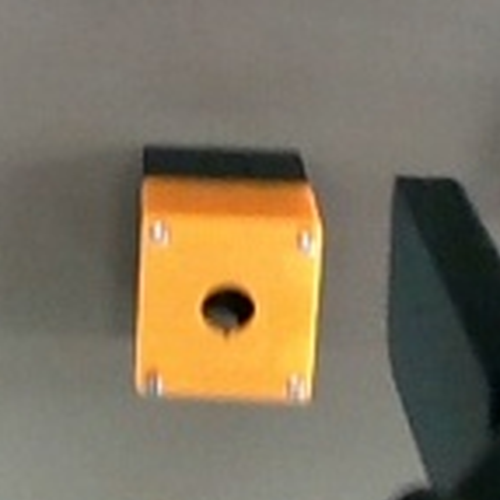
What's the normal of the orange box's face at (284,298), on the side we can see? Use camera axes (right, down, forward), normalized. x=0.07, y=0.48, z=-0.87
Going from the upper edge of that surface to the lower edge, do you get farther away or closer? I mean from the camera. farther away
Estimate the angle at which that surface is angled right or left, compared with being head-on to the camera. 6 deg right
